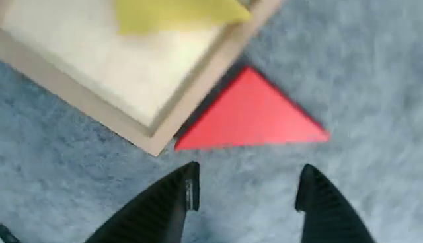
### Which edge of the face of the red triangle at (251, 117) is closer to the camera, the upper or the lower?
the upper edge

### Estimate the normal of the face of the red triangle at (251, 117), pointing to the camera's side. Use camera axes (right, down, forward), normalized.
x=-0.06, y=0.40, z=-0.91

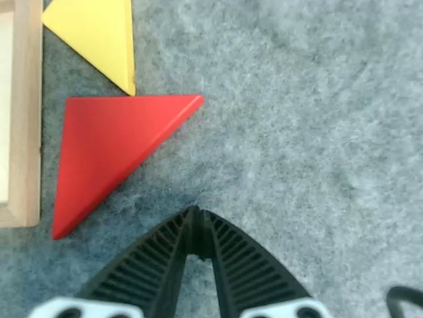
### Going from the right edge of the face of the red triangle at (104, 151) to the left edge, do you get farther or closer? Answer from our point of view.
farther

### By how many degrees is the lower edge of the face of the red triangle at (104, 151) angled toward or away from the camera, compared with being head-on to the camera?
toward the camera by 8°

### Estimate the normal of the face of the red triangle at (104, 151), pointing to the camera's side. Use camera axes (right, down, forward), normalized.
x=-0.25, y=-0.09, z=-0.96

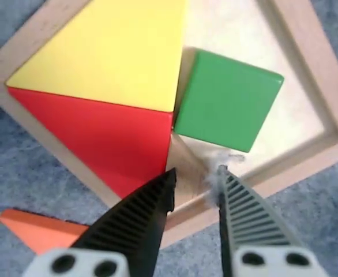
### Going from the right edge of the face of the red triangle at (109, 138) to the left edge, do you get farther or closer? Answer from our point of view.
farther

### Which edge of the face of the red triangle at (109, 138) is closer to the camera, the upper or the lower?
the upper edge

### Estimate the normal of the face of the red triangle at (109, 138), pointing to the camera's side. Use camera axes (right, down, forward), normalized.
x=-0.10, y=0.49, z=-0.87

